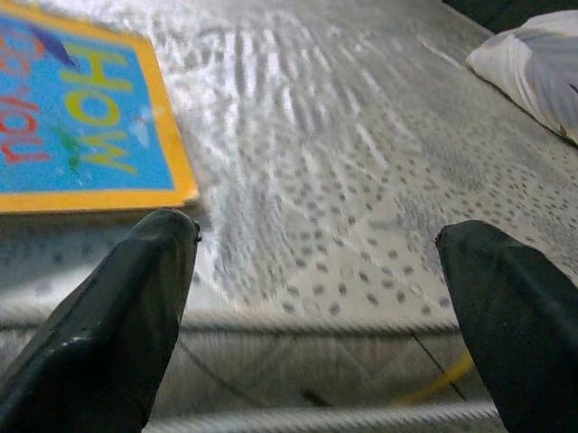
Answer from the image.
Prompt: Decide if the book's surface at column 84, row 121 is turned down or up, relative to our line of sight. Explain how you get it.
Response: Normal (right, down, forward): (0.59, -0.49, -0.64)
Result: up

